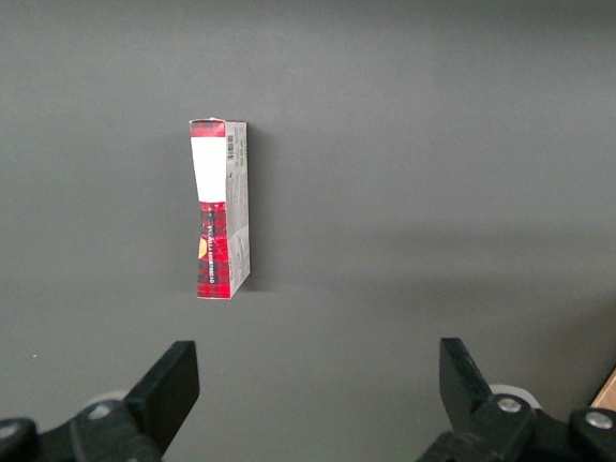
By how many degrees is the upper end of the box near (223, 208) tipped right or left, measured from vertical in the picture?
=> 0 degrees
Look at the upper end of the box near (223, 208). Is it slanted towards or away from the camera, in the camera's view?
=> towards the camera
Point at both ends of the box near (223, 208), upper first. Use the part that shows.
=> (223, 118) and (224, 298)
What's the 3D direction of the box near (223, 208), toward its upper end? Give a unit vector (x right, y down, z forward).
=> (0.02, -0.98, -0.20)
